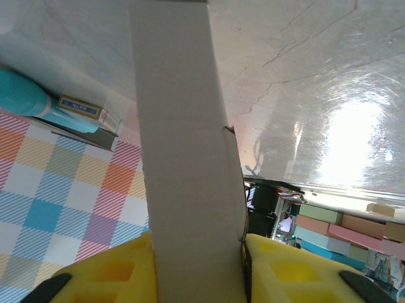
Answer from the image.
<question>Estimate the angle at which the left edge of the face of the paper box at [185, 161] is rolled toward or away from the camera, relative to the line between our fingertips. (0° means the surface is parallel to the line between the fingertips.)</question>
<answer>9 deg toward the camera</answer>
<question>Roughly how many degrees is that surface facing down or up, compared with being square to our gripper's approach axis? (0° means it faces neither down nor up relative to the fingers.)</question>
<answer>31 deg up</answer>
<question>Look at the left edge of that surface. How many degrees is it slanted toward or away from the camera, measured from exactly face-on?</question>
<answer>5 deg toward the camera</answer>
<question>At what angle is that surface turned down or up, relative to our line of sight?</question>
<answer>3 deg up</answer>
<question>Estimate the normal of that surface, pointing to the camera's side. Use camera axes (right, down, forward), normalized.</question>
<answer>x=0.15, y=-0.09, z=-0.98</answer>
